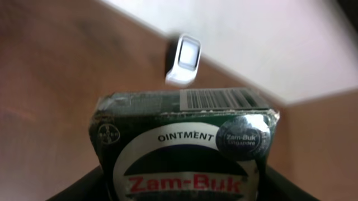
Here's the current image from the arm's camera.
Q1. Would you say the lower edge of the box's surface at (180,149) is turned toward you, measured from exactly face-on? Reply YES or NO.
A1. NO

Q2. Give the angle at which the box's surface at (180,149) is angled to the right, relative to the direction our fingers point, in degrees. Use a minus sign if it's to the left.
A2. 0

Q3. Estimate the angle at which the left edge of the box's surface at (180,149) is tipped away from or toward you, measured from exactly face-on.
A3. 0°

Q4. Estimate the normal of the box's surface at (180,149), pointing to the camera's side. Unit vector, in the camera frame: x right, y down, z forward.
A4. x=0.00, y=0.33, z=-0.94

